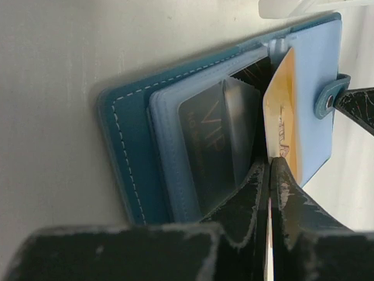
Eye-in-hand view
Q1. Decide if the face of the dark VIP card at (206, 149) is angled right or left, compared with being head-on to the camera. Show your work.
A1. Normal (right, down, forward): [0.70, 0.18, -0.69]
Result: right

